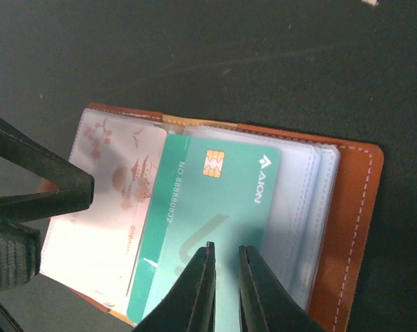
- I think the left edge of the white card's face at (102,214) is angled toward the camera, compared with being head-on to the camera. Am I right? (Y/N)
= N
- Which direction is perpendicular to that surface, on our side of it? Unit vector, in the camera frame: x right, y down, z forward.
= [-0.39, -0.15, -0.91]
